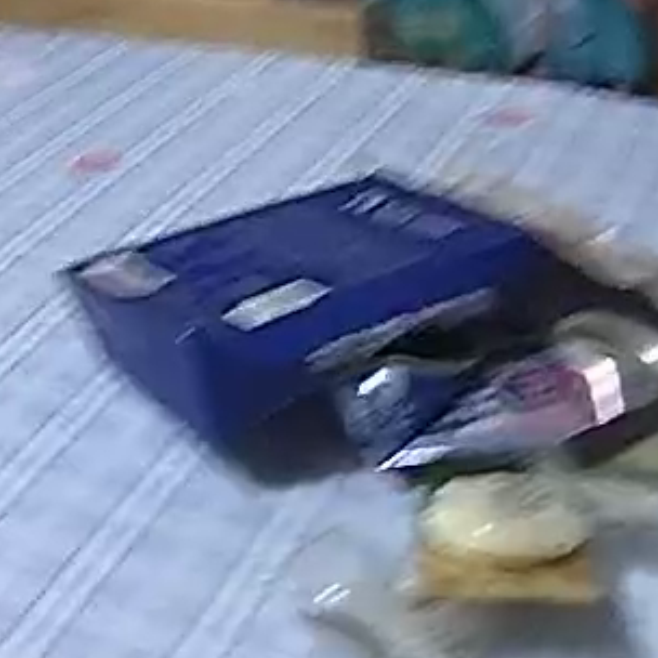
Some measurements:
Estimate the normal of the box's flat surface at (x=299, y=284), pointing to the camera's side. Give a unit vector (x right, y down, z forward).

[-0.11, -0.89, -0.44]

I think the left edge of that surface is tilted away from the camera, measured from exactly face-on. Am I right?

yep

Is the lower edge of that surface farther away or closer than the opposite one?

closer

